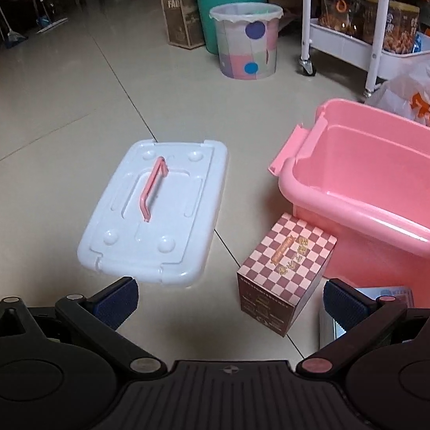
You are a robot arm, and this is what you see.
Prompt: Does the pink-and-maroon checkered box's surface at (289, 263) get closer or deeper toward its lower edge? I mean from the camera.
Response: Closer

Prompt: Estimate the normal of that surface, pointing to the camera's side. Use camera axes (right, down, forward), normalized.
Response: (-0.13, -0.60, -0.79)

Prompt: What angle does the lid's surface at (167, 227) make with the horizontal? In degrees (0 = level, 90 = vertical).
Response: 0 degrees

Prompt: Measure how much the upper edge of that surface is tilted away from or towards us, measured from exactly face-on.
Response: 37 degrees away from us

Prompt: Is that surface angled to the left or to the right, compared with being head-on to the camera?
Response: To the left

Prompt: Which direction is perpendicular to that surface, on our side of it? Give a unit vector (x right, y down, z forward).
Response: (-0.10, -0.62, -0.78)

